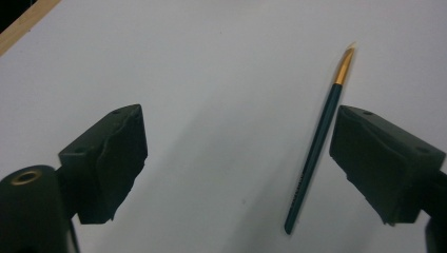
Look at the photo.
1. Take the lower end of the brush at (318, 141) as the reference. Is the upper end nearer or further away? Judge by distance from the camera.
Further away
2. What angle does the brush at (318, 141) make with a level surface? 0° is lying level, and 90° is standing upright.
0°
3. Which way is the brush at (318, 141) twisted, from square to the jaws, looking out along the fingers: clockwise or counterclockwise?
CW
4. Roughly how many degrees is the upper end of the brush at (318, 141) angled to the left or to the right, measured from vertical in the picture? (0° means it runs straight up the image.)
19° right
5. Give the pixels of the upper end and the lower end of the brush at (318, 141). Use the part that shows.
(351, 45) and (286, 233)
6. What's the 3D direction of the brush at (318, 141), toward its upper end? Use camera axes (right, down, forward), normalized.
x=0.42, y=-0.87, z=0.27
